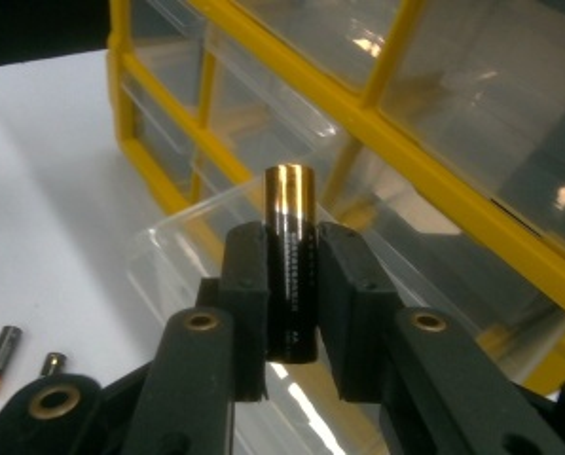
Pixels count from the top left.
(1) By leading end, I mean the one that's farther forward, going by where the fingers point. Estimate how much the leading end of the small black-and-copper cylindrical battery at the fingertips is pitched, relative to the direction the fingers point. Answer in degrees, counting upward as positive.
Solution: 59
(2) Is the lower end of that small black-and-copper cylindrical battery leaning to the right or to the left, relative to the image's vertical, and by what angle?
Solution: Right by 1 deg
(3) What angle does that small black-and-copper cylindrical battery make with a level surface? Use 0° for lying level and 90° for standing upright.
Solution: 27 deg
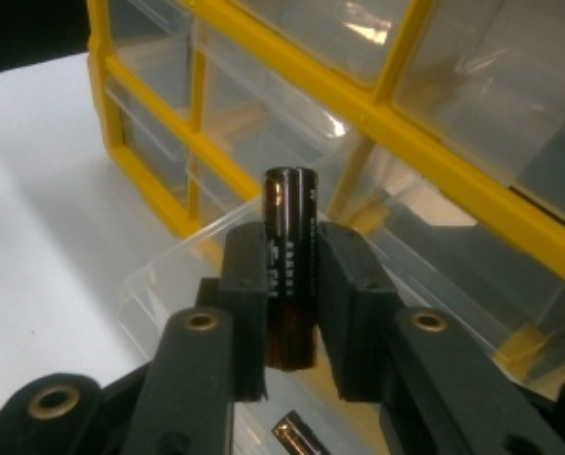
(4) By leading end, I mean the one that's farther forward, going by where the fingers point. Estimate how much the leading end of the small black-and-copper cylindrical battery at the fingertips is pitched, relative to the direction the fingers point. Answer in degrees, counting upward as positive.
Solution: 71
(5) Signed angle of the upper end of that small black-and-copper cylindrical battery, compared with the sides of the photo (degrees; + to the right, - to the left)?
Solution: -2
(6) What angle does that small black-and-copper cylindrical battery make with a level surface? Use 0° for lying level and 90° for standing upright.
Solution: 38 deg
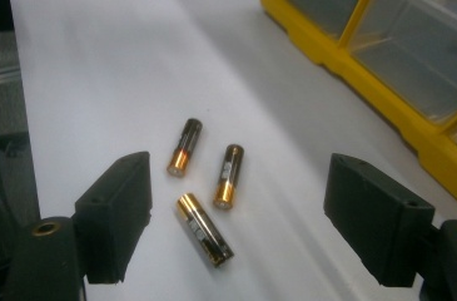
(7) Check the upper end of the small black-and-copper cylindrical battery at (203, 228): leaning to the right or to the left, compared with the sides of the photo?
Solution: Left
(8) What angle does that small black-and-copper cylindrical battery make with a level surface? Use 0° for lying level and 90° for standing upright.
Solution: 2 deg
